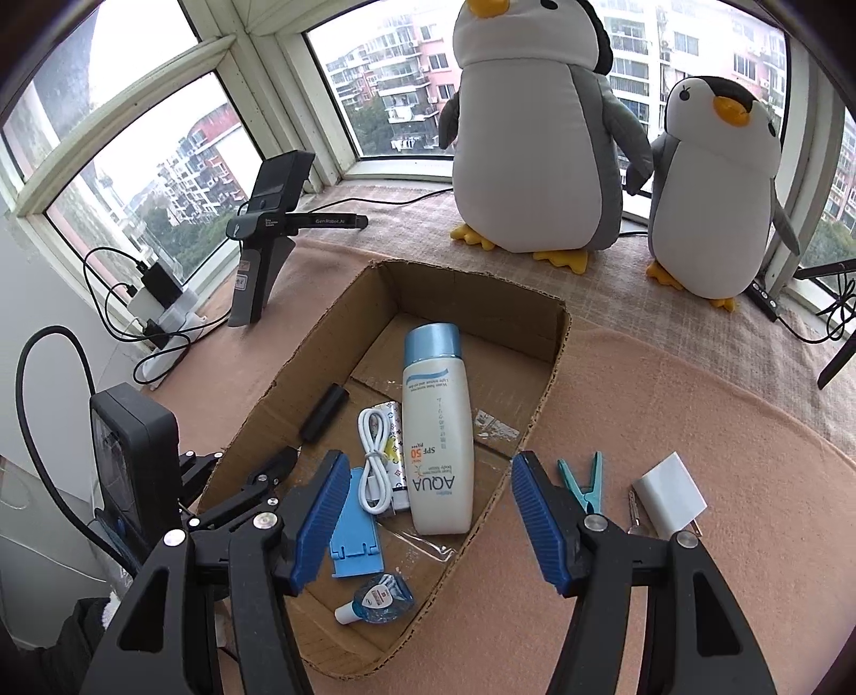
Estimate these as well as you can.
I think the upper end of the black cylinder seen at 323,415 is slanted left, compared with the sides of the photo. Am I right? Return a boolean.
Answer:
False
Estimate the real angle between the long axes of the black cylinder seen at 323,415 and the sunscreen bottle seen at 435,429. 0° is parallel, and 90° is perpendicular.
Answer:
34 deg
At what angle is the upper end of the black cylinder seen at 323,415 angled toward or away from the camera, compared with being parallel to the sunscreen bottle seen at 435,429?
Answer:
14 deg toward the camera
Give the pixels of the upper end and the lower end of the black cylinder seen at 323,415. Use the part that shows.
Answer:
343,386 and 303,444
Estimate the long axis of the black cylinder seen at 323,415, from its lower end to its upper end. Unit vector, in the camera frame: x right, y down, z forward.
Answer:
(0.52, -0.77, 0.37)
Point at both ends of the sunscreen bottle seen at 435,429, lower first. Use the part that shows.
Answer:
440,535 and 430,322
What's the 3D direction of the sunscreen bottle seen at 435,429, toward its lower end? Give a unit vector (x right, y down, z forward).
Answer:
(0.04, 0.89, -0.46)
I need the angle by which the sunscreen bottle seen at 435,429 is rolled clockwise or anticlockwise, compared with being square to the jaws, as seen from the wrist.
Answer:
3 deg anticlockwise
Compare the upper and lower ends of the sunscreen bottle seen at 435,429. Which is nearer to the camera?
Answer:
The lower end
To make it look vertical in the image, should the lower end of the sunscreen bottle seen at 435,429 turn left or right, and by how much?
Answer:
Turn it 3 deg left
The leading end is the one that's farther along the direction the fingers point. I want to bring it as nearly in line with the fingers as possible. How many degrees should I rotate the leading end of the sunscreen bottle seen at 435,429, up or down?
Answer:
Turn it 52 deg down
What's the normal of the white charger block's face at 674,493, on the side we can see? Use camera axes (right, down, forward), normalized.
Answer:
(-0.26, -0.56, -0.79)
